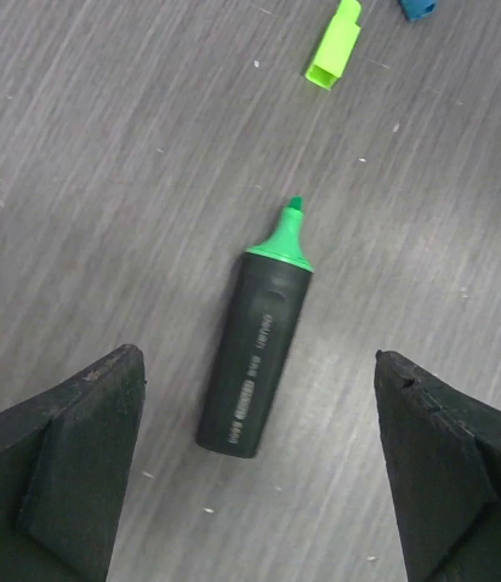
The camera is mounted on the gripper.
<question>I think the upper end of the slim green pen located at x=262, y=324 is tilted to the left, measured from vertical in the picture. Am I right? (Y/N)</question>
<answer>N</answer>
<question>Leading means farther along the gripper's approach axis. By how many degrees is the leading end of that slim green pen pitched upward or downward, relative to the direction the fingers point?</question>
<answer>36° up</answer>
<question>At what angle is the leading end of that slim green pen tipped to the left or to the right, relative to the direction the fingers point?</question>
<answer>19° right</answer>
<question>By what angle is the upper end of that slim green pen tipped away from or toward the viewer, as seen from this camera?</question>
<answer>0°</answer>
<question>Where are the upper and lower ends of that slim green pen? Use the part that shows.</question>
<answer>x=297, y=197 and x=226, y=454</answer>
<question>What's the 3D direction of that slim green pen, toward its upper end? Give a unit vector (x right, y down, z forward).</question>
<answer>[0.27, -0.96, 0.06]</answer>
